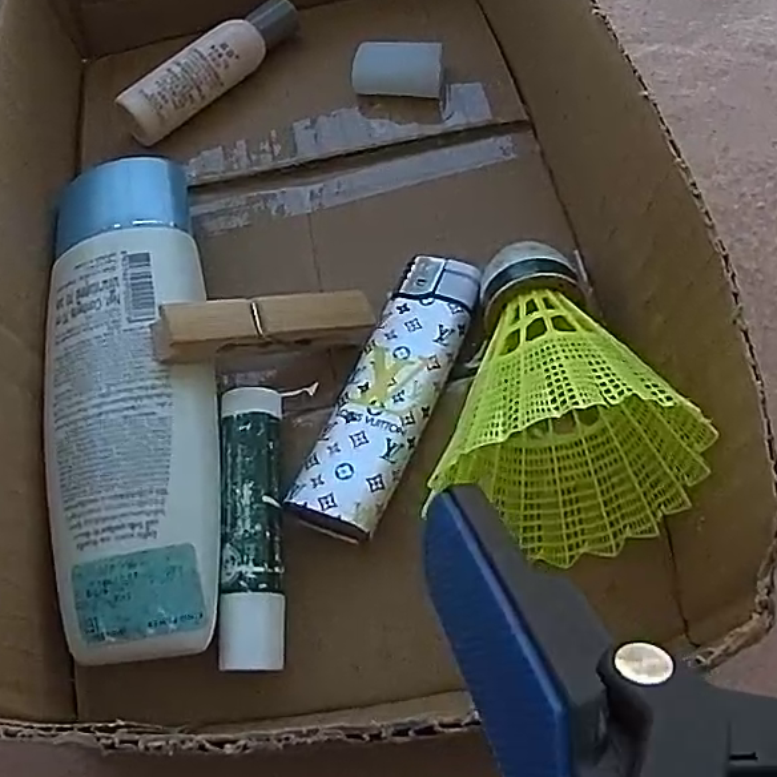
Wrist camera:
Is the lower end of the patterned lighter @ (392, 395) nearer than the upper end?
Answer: yes
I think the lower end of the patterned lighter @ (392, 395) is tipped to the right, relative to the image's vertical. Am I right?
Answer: no
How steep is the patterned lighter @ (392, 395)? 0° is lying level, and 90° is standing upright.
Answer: 7 degrees
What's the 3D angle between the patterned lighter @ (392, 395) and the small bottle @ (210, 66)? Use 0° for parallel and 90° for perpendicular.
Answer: 21 degrees
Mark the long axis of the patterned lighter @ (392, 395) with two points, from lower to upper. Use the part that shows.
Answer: (322, 531) and (457, 256)
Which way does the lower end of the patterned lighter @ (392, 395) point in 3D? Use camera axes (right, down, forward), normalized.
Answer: x=-0.40, y=0.80, z=-0.45
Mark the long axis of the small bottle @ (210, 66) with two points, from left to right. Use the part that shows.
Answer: (128, 127) and (293, 6)
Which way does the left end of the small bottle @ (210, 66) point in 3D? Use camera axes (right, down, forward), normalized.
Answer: x=-0.69, y=0.66, z=-0.30
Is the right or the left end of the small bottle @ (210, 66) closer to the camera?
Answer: the left end
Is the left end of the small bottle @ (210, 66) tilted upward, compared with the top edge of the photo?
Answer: no
